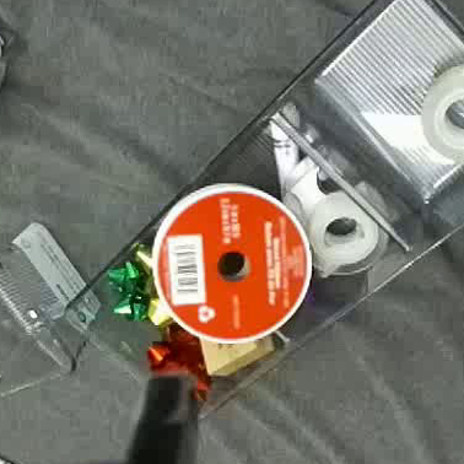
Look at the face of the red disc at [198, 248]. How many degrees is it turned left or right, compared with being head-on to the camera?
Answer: Right by 4°
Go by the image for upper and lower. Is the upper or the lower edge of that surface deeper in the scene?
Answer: Lower
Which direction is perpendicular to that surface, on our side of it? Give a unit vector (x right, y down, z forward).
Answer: x=0.11, y=0.18, z=-0.98
